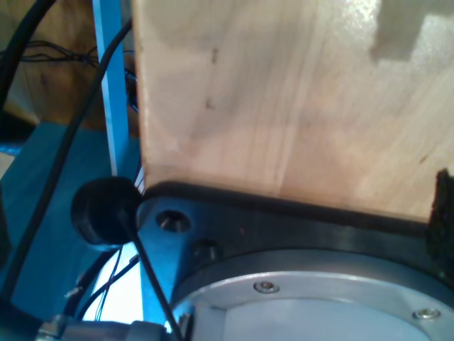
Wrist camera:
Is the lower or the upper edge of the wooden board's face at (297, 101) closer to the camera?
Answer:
upper
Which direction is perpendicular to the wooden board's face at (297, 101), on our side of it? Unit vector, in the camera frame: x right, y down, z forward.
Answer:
(-0.11, 0.70, -0.71)
